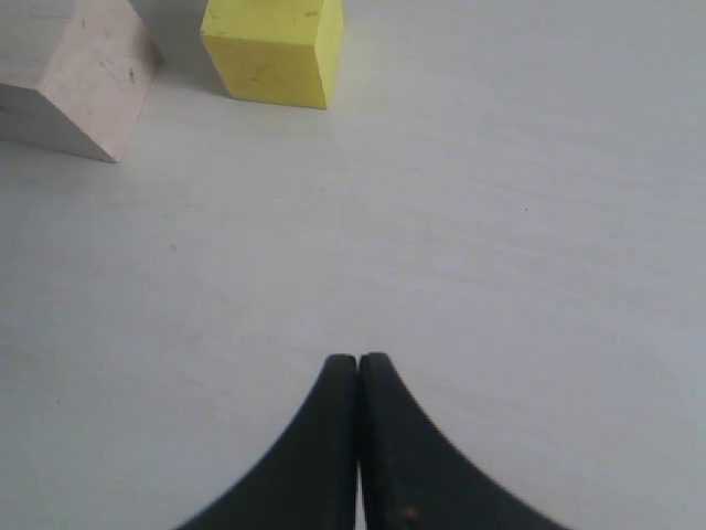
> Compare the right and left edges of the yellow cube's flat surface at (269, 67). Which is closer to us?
the right edge
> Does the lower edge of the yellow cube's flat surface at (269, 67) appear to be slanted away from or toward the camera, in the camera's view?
away from the camera
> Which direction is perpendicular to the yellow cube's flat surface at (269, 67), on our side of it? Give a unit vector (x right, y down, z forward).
(-0.16, 0.95, -0.25)
